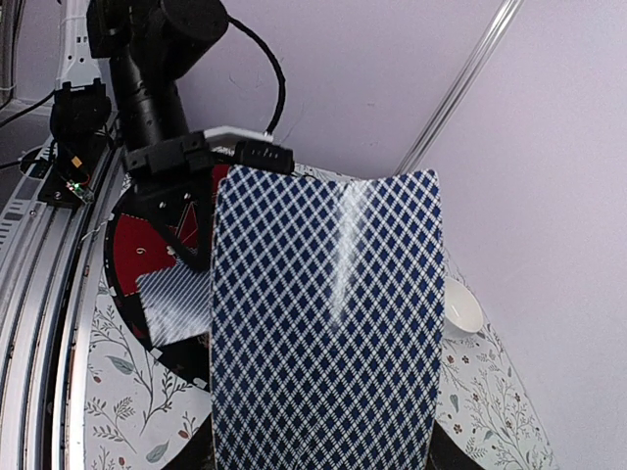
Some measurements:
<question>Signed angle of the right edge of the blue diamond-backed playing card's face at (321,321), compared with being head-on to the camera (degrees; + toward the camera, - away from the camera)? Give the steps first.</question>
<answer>Normal (right, down, forward): [0.01, -0.36, -0.93]
Result: -2</answer>
